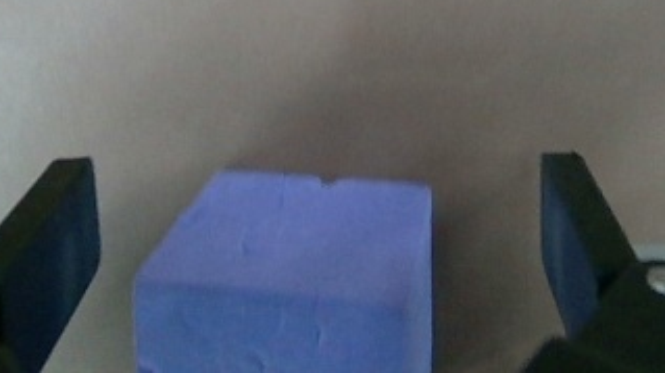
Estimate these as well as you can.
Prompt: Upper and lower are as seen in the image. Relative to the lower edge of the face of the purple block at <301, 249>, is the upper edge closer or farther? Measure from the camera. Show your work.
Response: Normal (right, down, forward): (0.01, -0.91, -0.41)
Result: farther

